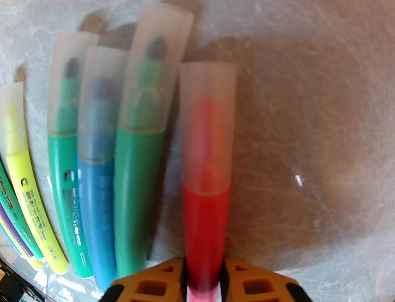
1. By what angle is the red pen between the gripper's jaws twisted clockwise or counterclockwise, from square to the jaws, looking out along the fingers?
0 degrees
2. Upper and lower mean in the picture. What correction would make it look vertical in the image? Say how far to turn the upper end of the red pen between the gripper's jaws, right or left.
Turn it 1 degree left
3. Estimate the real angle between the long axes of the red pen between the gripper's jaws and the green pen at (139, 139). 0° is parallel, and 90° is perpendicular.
14 degrees
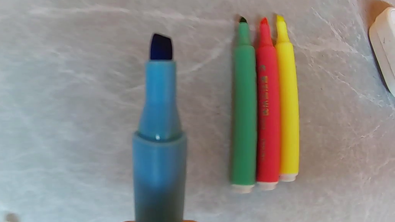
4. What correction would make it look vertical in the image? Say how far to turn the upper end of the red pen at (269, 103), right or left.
Turn it 1 degree right
